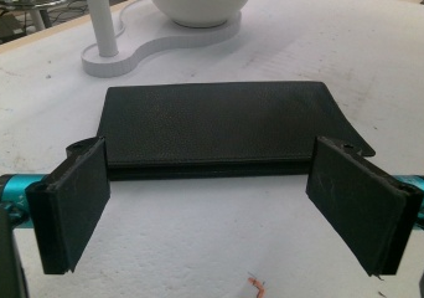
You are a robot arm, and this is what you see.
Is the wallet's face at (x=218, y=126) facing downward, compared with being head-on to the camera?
Nope
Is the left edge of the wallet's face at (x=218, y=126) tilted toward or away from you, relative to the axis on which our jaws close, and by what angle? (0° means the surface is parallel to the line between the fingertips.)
0°
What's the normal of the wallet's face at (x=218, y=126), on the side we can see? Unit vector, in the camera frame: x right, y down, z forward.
x=0.08, y=-0.69, z=-0.72
